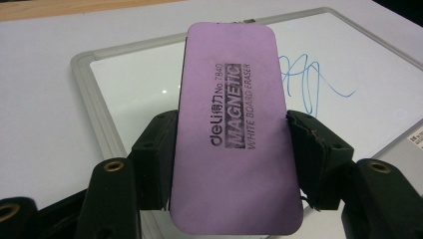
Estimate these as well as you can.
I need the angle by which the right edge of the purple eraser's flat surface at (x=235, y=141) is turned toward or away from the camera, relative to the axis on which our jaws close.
3 deg away
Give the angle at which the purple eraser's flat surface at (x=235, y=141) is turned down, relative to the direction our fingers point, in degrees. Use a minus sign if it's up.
-41
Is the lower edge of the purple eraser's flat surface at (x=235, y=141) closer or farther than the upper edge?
closer
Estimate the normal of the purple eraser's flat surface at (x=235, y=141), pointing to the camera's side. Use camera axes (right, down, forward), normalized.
[0.04, -0.40, -0.91]
